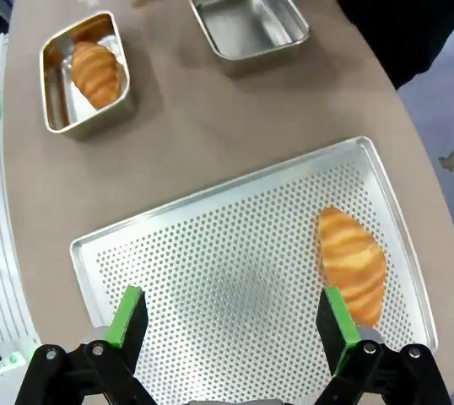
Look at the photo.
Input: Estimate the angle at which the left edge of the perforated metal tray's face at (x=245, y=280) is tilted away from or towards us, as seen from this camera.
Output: 1° away.
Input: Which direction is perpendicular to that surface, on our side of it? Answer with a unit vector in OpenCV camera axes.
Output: [-0.07, -0.16, -0.98]
